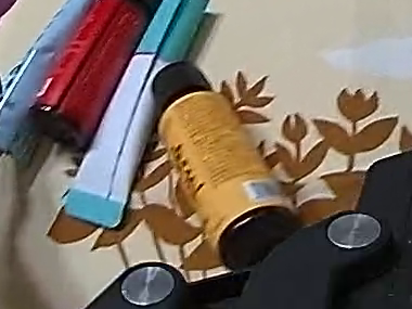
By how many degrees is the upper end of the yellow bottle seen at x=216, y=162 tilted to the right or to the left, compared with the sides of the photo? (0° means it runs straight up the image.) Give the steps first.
Ends: upper x=167, y=65; lower x=270, y=256
Result: Left by 28 deg
